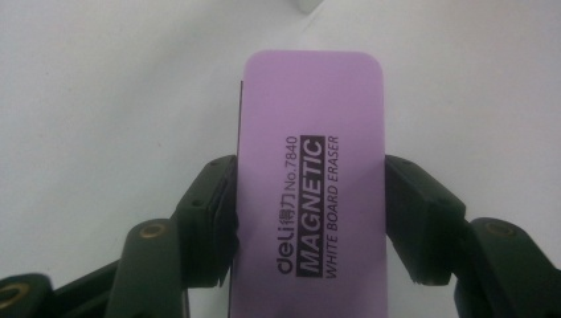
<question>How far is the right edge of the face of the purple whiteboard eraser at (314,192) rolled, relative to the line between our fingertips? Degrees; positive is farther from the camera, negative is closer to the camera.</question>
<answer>2</answer>
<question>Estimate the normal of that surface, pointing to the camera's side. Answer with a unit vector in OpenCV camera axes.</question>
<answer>x=0.03, y=-0.13, z=-0.99</answer>
